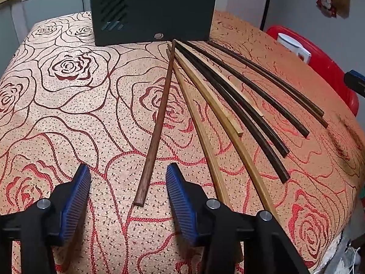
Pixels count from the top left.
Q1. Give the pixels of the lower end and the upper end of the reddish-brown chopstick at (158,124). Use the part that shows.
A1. (138,206) and (175,40)

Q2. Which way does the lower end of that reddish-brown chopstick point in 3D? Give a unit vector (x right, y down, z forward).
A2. (-0.08, 0.76, -0.64)

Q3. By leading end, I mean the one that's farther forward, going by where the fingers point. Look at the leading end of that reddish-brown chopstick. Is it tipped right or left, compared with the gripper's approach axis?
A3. Right.

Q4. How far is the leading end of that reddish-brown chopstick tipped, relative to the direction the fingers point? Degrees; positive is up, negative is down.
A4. 33

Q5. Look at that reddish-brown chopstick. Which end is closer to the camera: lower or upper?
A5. The lower end.

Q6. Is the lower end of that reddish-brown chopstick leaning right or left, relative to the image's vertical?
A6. Left.

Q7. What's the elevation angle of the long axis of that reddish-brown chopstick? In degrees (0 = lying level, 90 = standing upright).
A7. 1°.

